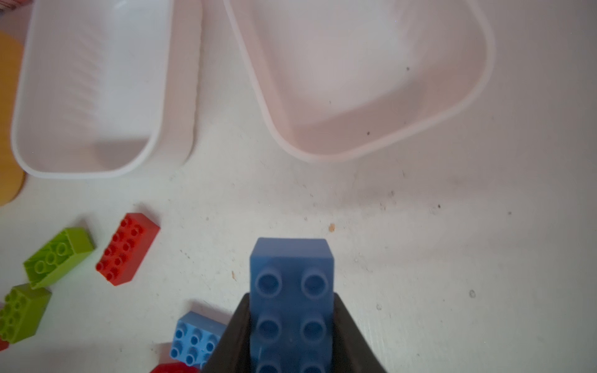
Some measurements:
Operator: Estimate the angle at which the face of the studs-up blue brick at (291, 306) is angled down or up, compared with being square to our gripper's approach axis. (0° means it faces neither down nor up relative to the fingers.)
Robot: 22° up
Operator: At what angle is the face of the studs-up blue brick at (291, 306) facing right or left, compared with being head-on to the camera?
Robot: 2° left
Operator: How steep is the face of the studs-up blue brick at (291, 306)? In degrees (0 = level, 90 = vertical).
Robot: 13°
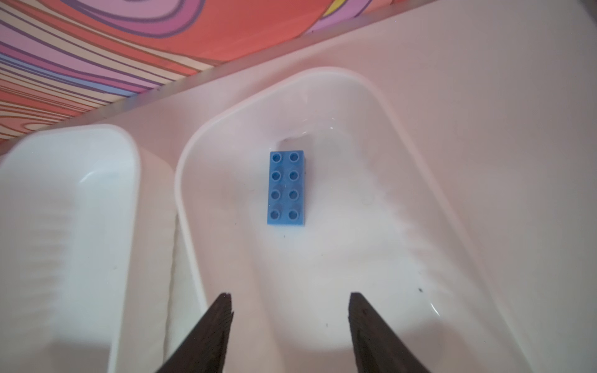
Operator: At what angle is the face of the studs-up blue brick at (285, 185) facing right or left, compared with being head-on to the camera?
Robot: 9° left
